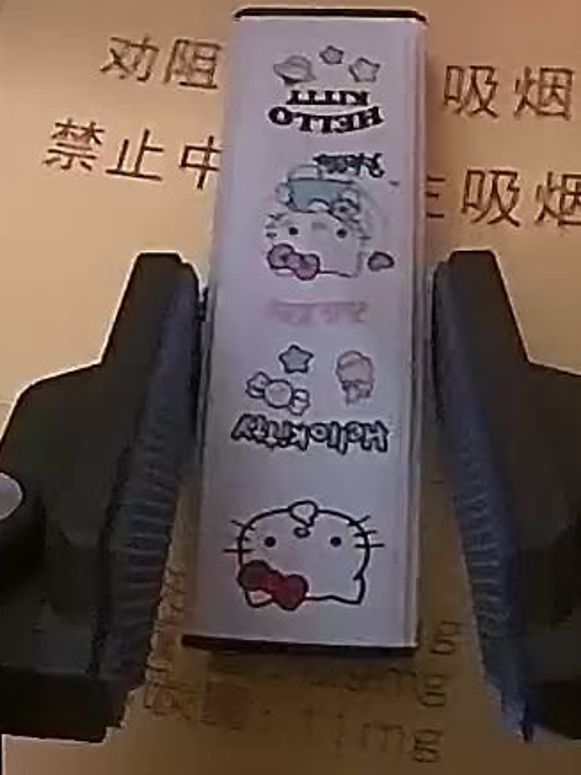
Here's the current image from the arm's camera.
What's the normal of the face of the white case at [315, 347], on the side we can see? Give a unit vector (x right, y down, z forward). [-0.12, -0.23, -0.97]
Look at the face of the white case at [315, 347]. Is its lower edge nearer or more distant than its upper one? Nearer
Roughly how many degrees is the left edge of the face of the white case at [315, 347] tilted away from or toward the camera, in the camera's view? Away by 6°
